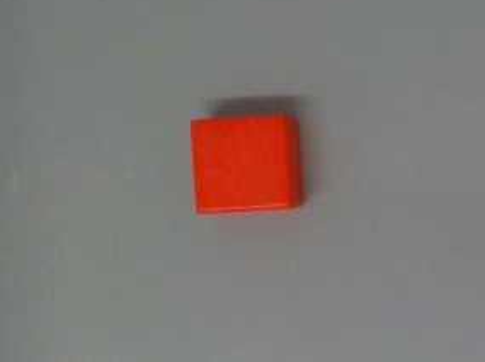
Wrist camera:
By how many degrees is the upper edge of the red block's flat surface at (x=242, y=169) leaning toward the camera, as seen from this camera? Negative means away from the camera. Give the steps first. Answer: Normal (right, down, forward): (-0.27, -0.01, -0.96)
Result: -1
